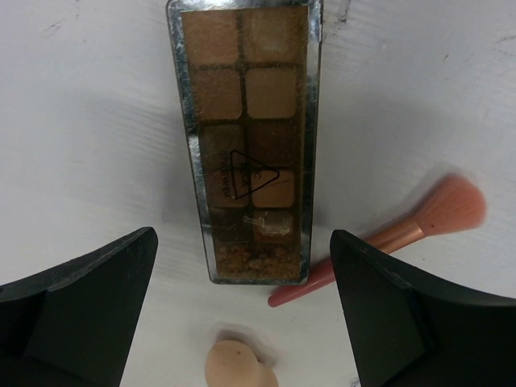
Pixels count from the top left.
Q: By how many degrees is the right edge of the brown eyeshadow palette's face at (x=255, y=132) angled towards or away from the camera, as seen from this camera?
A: Towards by 3 degrees.
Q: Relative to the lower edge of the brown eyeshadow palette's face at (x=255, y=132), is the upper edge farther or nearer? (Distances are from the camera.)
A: Nearer.
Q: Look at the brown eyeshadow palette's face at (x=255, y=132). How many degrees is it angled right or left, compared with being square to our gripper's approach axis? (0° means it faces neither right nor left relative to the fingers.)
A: Left by 3 degrees.
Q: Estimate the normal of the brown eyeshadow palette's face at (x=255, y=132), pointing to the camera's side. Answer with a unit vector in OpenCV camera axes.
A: x=-0.05, y=0.49, z=-0.87
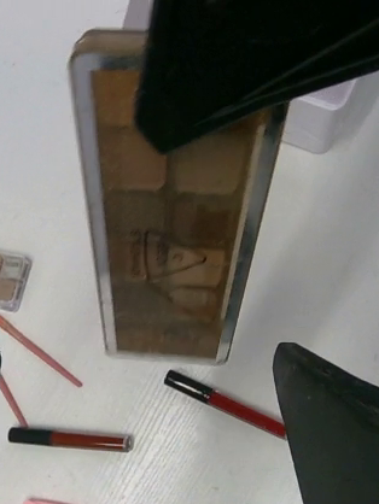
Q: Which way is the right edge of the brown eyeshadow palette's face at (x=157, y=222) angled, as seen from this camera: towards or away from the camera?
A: Towards.
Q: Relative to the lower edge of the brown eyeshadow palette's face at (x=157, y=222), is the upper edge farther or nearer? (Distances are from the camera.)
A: Nearer.
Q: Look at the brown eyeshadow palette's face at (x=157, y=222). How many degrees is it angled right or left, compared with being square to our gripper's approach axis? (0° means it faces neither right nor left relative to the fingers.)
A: Left by 8 degrees.
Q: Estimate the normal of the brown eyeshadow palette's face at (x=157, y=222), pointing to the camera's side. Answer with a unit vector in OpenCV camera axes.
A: x=-0.09, y=0.68, z=-0.73
